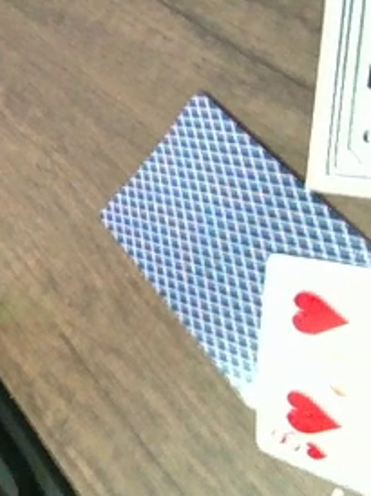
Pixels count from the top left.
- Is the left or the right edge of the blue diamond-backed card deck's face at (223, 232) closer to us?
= the right edge
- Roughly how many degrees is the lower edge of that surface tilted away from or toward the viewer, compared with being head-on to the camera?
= away from the viewer by 4 deg
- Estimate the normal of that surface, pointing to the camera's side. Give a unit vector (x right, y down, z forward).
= (-0.62, 0.06, -0.78)
